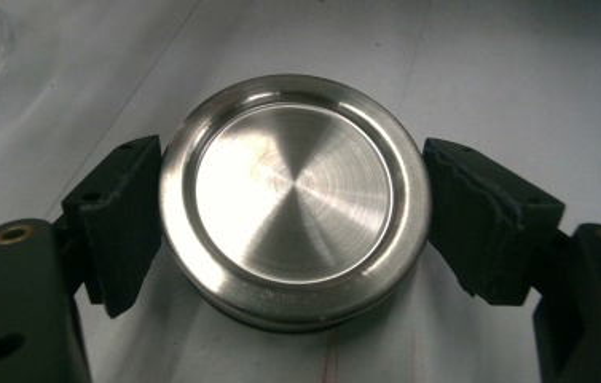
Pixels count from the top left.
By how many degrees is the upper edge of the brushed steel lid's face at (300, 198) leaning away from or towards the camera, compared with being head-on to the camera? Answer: 21° away from the camera.
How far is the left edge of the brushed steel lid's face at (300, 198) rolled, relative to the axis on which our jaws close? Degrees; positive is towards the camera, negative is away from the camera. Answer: 1
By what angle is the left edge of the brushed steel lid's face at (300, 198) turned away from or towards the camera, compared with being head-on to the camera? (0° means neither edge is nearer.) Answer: 7° towards the camera.
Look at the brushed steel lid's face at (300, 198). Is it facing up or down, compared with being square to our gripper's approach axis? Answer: Up.
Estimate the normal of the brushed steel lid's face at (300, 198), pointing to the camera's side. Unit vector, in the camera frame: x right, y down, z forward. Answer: x=0.11, y=-0.38, z=-0.92
